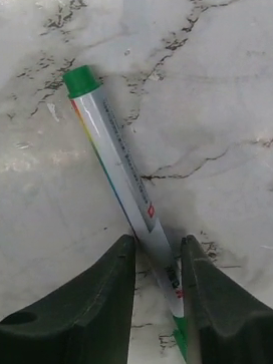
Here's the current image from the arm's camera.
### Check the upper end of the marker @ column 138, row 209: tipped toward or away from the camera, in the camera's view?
toward the camera

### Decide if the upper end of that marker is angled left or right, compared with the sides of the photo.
left

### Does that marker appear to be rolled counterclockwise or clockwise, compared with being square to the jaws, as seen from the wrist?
counterclockwise

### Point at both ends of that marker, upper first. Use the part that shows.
column 78, row 67 and column 198, row 351

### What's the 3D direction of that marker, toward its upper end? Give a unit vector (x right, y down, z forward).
x=-0.36, y=-0.87, z=-0.35

